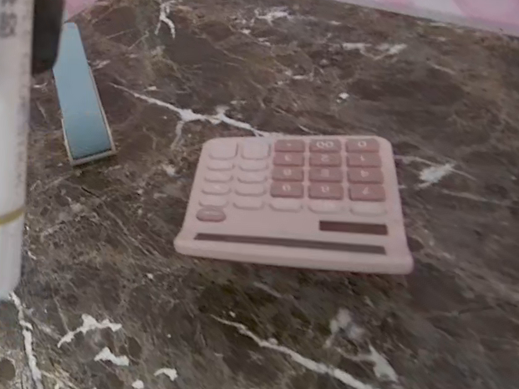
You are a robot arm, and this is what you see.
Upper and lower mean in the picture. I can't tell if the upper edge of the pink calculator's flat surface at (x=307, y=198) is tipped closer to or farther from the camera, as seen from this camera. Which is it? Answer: farther
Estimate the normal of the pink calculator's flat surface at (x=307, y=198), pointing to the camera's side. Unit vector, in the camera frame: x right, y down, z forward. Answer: x=-0.02, y=-0.81, z=-0.59
